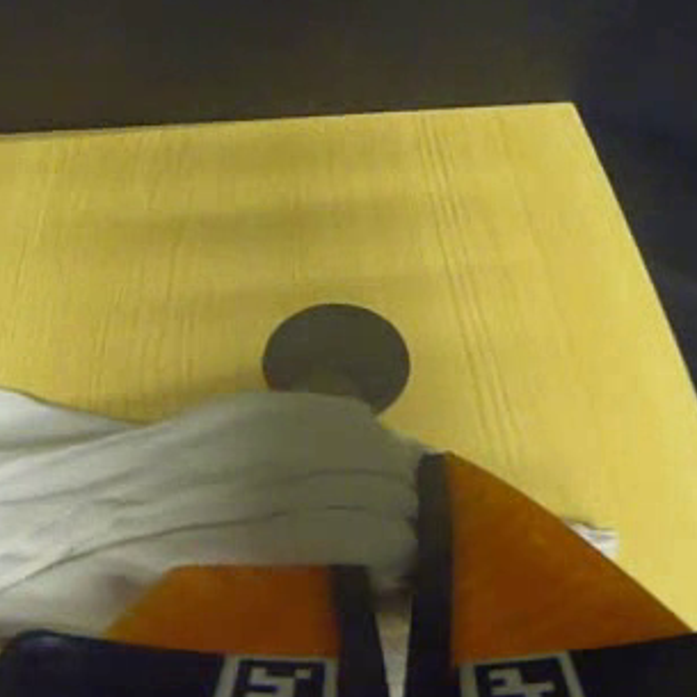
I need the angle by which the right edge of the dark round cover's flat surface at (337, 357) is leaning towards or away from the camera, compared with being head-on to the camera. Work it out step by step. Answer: Normal (right, down, forward): x=0.02, y=-0.37, z=-0.93
Result: 0°
